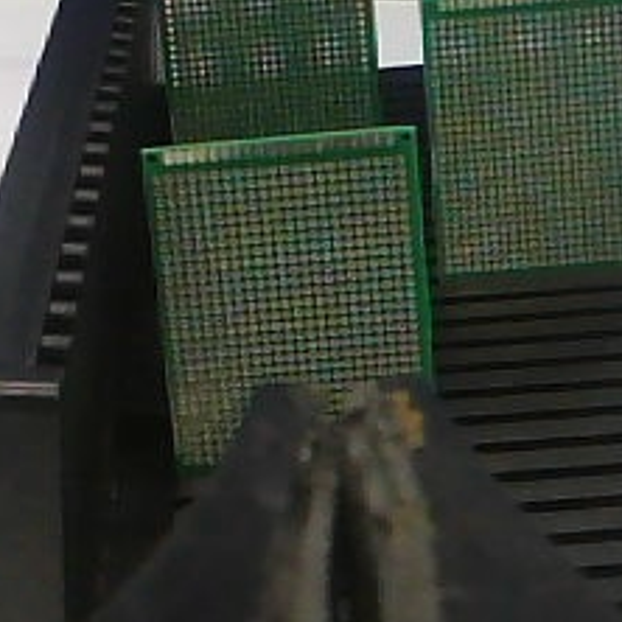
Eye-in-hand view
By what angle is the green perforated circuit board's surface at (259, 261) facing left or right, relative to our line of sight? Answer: 3 deg left
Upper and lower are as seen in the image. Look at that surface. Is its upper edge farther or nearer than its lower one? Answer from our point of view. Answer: Nearer
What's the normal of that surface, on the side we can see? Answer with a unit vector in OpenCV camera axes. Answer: x=-0.01, y=0.33, z=-0.94
